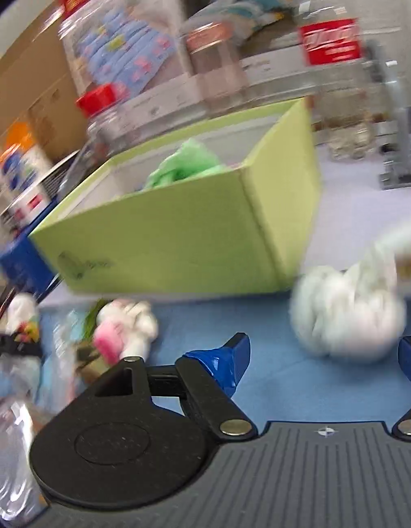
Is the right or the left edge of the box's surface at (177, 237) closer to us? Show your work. Normal (right, down, forward): (-0.39, 0.70, -0.60)
Result: right
